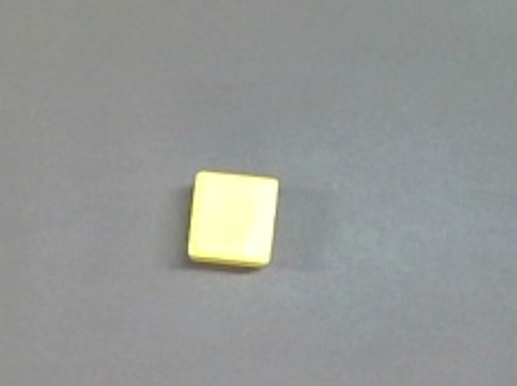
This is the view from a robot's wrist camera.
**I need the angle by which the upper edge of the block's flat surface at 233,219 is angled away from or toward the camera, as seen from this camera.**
away by 6°

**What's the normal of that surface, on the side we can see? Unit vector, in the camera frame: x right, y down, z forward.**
(0.03, -0.13, -0.99)

